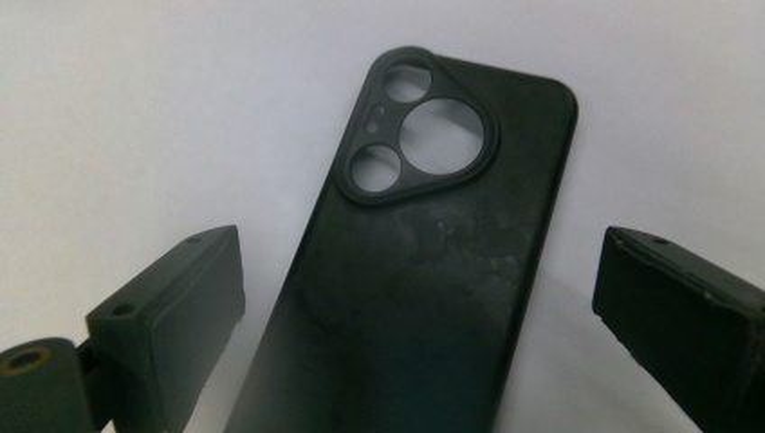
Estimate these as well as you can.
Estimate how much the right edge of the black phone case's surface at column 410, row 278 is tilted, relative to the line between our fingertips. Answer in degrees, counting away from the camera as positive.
-9
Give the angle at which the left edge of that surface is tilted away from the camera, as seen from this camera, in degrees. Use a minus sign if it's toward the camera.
5
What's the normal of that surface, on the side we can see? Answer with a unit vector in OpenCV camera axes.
[-0.15, -0.24, -0.96]
